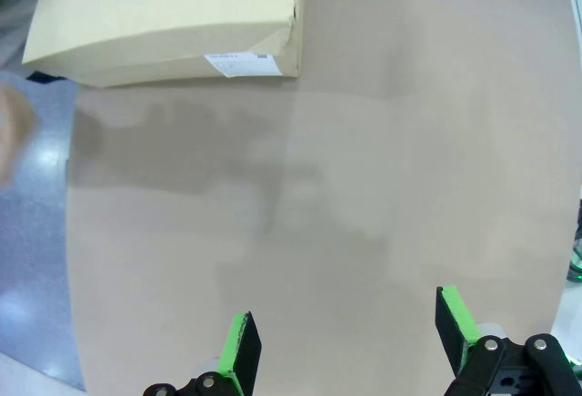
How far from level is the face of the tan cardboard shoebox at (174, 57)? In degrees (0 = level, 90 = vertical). 90 degrees
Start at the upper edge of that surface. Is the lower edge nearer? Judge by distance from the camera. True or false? false
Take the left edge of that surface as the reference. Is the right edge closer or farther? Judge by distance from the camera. closer
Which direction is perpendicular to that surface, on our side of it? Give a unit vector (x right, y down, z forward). (-0.08, 0.99, 0.07)
